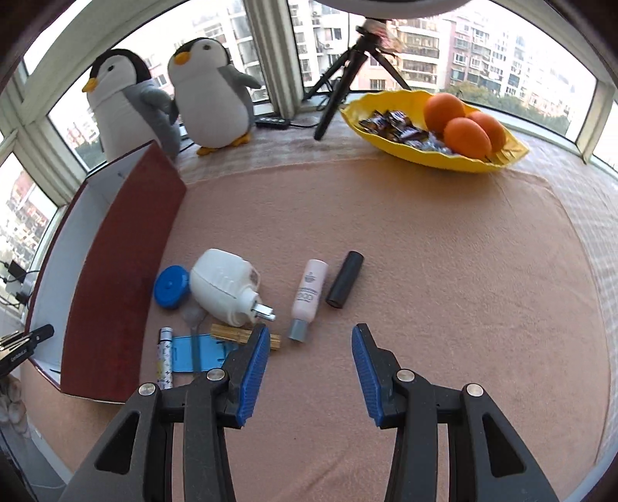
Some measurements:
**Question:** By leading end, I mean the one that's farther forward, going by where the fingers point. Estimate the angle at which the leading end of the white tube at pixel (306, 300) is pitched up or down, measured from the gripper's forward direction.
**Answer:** 55° up

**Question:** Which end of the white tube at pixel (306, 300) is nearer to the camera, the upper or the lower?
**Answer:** lower

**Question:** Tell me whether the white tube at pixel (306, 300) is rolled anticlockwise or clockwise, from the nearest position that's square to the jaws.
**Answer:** clockwise

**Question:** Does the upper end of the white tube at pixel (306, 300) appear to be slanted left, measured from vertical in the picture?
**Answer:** no

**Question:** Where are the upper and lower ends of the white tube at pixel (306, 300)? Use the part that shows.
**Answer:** (317, 259) and (296, 340)

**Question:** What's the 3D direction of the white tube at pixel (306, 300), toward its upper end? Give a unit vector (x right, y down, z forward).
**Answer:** (0.25, -0.88, 0.39)

